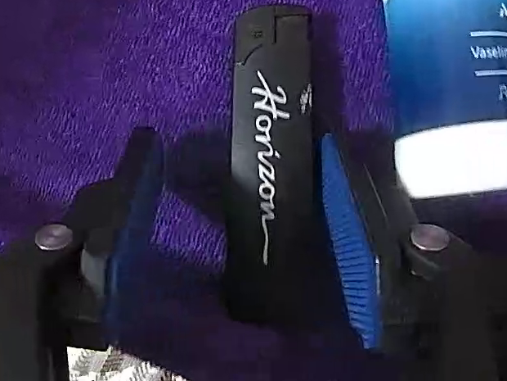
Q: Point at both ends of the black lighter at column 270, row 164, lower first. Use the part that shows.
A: column 265, row 323 and column 272, row 5
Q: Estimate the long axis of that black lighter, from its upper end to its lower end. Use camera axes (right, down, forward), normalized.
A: x=-0.03, y=1.00, z=-0.04
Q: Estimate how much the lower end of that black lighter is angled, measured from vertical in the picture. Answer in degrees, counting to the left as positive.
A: 1
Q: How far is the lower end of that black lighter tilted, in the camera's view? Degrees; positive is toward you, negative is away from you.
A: 6
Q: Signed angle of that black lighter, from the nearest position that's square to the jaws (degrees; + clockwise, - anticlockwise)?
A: 2
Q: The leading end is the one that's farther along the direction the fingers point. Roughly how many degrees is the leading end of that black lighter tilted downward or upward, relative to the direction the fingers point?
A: 53 degrees up.
